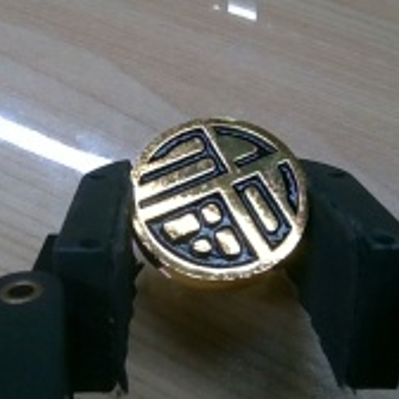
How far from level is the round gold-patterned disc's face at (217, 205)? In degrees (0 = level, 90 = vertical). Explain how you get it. Normal (right, down, forward): x=-0.01, y=-0.46, z=-0.89
Up: x=0.03, y=-0.42, z=-0.91
Result: 3 degrees
